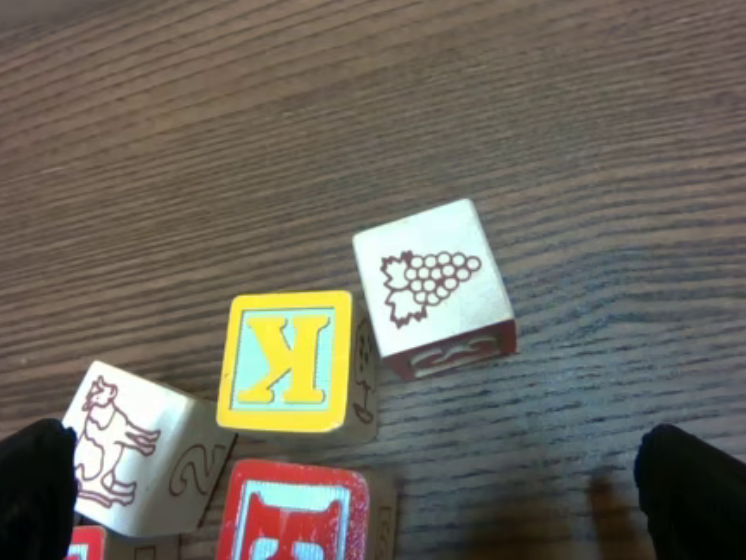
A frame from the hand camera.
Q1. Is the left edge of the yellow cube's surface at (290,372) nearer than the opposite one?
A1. no

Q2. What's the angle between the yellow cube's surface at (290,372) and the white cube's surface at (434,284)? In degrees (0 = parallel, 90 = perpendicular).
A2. 1°

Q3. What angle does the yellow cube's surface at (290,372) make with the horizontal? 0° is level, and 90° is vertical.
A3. 1°

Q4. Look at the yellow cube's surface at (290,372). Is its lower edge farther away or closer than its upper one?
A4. closer

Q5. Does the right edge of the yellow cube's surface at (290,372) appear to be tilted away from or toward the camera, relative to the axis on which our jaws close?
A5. toward

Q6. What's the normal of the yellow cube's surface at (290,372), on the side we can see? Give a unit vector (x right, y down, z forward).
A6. x=-0.22, y=-0.35, z=-0.91

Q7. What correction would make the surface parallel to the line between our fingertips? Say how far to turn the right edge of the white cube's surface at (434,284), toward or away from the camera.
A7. turn it away from the camera by 12°

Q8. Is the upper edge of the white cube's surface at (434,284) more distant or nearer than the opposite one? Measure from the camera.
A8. more distant

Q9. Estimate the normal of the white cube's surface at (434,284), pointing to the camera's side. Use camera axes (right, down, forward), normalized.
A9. x=-0.21, y=-0.35, z=-0.91

